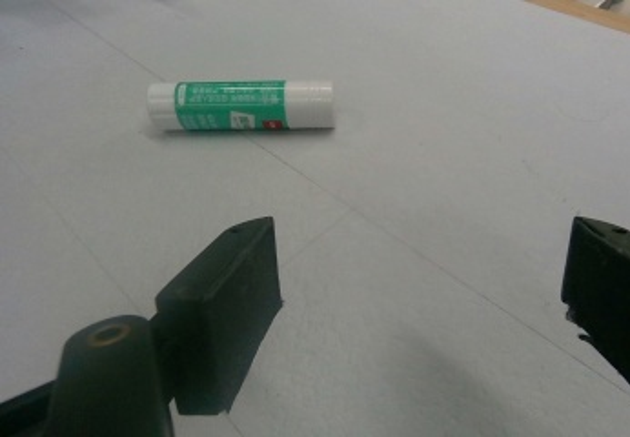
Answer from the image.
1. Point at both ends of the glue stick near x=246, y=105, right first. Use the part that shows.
x=333, y=105 and x=147, y=106
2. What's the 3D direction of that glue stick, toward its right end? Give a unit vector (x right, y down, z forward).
(1.00, -0.03, -0.10)
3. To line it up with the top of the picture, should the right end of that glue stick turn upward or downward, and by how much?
0°
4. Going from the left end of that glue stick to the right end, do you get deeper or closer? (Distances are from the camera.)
Closer
